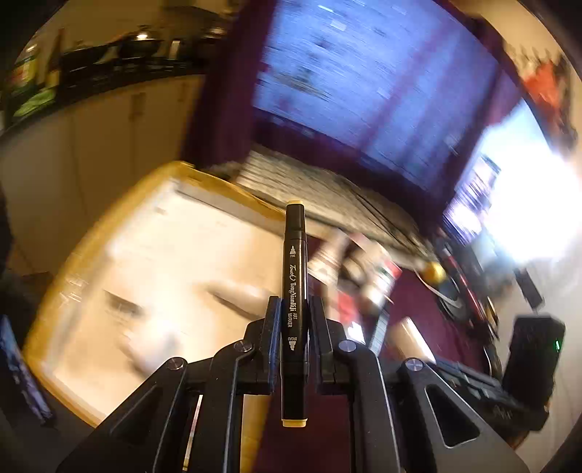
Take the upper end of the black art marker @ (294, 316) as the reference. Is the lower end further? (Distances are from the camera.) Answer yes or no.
no
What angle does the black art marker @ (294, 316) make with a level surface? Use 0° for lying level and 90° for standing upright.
8°
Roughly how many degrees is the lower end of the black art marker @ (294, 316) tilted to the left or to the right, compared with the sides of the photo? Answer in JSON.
{"direction": "left", "degrees": 1}
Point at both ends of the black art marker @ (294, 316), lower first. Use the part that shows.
(293, 427) and (295, 202)
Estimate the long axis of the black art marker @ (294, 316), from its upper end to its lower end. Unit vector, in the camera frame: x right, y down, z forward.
[-0.02, 0.79, -0.61]
